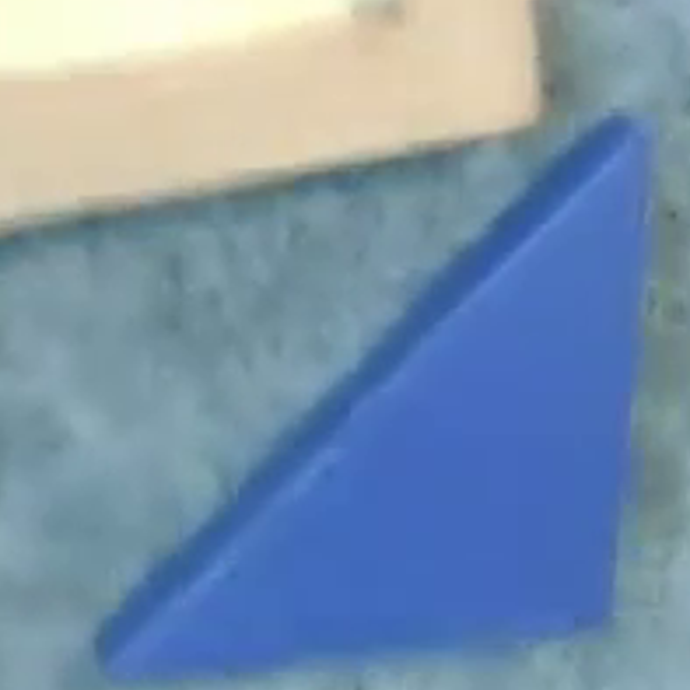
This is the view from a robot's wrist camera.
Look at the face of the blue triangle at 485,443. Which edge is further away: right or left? right
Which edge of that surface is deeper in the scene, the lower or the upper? lower
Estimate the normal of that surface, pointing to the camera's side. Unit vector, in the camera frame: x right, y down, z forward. (0.27, 0.35, -0.90)
